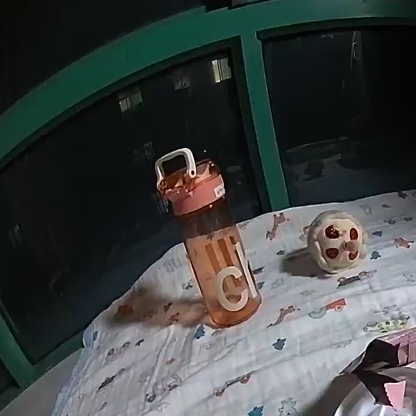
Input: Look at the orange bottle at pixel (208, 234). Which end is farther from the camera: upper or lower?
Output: lower
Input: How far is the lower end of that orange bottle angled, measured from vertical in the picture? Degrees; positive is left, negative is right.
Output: -18
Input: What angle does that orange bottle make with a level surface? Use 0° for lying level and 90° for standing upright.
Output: 89°
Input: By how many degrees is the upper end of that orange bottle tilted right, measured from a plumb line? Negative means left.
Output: 1
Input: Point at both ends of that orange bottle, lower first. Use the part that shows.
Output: (240, 322) and (184, 145)
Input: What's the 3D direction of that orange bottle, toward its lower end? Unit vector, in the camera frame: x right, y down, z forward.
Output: [0.33, 0.93, 0.15]
